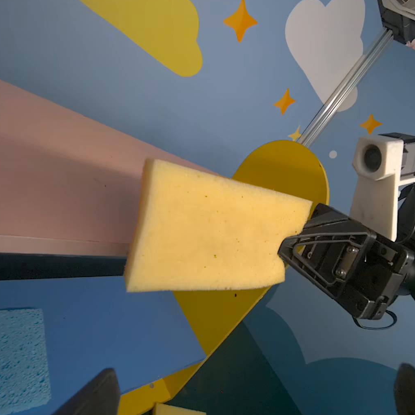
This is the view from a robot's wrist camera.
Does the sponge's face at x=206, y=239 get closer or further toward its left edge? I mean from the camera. closer
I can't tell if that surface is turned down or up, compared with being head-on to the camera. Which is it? down
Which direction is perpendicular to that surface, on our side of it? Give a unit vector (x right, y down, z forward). x=0.42, y=0.23, z=-0.88
